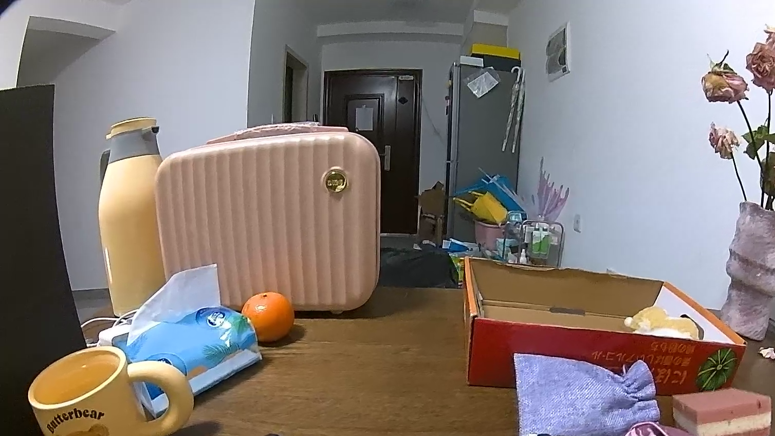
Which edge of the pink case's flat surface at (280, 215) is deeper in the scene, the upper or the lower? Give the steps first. Normal (right, down, forward): (-0.01, 0.14, -0.99)
Result: lower
